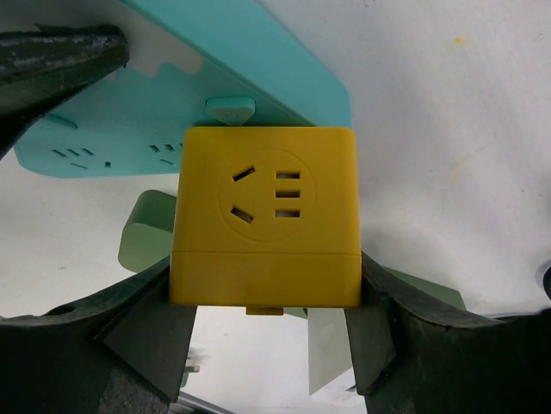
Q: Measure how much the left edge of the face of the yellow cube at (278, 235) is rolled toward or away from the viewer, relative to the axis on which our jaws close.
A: 1° away
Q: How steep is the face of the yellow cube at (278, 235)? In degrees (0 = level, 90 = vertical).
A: 55°
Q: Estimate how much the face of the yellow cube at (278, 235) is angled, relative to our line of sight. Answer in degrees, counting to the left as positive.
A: 2
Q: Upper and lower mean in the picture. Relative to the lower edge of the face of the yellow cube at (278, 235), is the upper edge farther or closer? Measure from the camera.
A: farther
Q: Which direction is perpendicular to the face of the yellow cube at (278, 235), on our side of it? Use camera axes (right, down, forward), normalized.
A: x=-0.04, y=-0.25, z=-0.97
